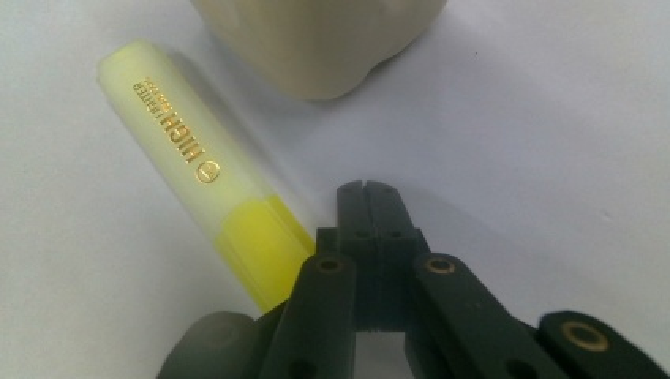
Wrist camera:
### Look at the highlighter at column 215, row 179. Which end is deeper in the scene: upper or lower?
the upper end

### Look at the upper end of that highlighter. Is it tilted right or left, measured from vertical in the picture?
left

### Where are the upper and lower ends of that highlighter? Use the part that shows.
column 120, row 48 and column 296, row 290

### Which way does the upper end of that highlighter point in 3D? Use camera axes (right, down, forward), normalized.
[-0.62, -0.76, 0.18]

